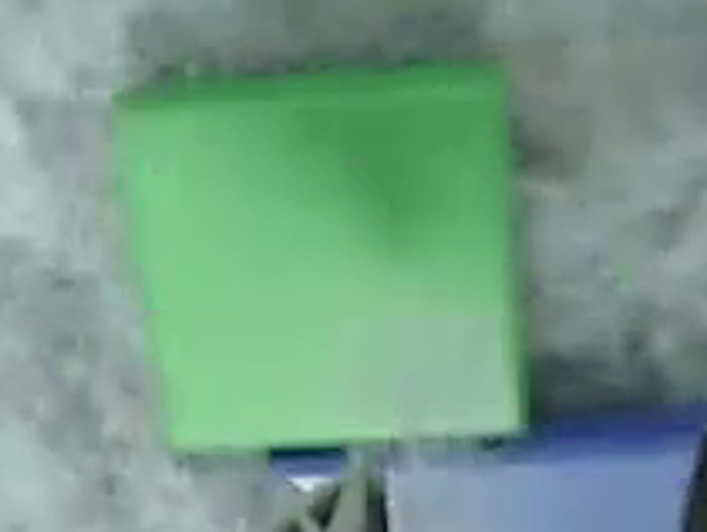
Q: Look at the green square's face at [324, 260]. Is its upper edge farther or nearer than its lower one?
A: Nearer.
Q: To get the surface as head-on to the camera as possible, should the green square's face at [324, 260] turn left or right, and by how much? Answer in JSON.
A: {"turn": "right", "degrees": 7}
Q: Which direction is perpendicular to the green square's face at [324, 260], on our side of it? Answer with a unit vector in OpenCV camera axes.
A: x=-0.09, y=0.40, z=-0.91
